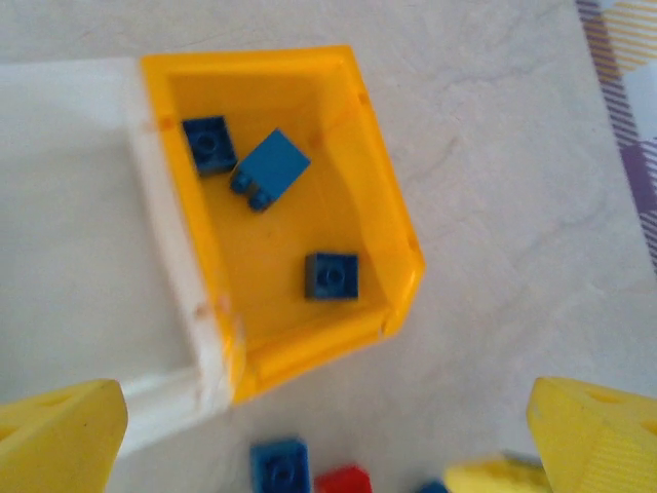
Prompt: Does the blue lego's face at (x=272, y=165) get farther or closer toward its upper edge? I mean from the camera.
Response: Farther

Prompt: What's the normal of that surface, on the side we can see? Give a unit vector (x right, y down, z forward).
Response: [0.43, -0.16, -0.89]

